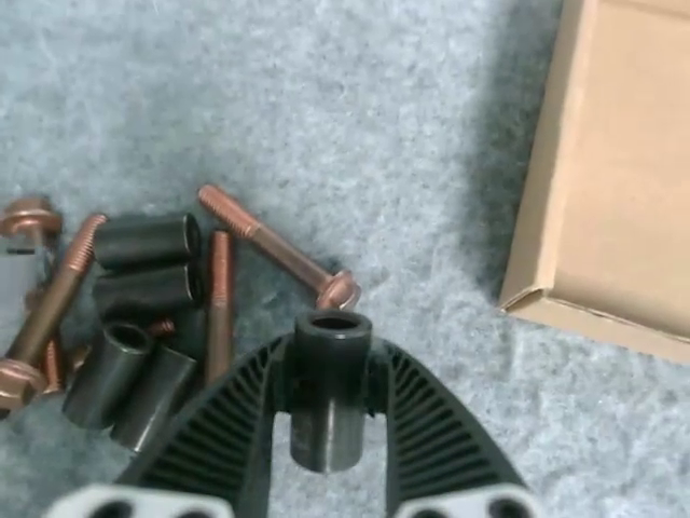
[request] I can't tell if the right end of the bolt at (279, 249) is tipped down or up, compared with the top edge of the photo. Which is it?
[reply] down
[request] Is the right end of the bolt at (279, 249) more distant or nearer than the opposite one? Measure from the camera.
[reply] nearer
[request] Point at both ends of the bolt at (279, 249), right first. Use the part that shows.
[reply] (354, 306) and (199, 189)
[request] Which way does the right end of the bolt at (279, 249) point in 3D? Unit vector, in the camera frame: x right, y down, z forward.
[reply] [0.78, 0.57, -0.28]
